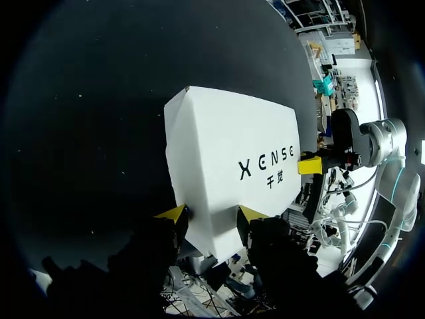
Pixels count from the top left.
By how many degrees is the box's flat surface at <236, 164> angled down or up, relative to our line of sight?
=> 5° down
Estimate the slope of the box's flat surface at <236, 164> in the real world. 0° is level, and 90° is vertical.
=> 5°
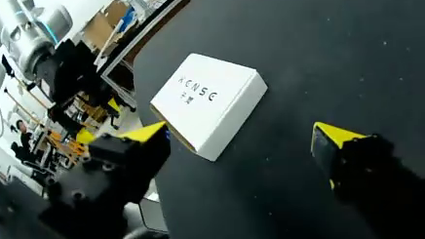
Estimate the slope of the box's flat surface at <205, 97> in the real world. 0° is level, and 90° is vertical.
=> 2°
